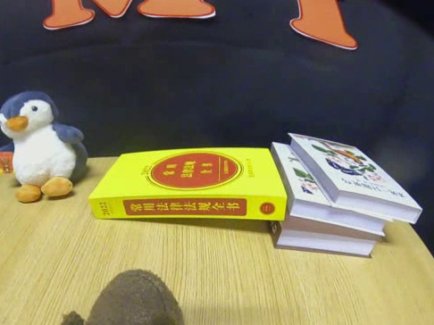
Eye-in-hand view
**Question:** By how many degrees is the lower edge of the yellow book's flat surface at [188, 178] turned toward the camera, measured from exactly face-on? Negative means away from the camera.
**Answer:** 61

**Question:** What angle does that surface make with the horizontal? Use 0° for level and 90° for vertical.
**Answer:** 7 deg

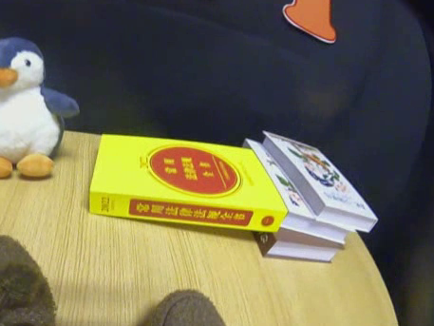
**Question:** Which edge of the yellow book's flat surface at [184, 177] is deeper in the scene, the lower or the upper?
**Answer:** Upper

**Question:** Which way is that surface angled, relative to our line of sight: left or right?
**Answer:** Right

